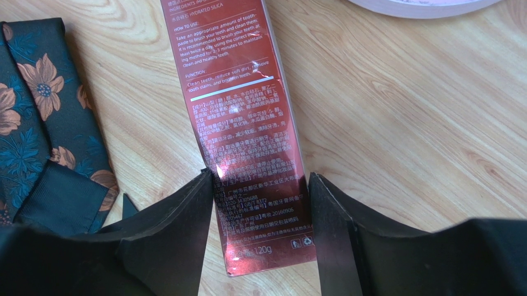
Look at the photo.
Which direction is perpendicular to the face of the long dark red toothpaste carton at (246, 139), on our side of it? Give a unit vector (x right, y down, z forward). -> [-0.11, 0.01, -0.99]
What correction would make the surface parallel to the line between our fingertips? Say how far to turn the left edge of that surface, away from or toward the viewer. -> turn it toward the viewer by 6°
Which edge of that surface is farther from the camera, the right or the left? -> the left edge
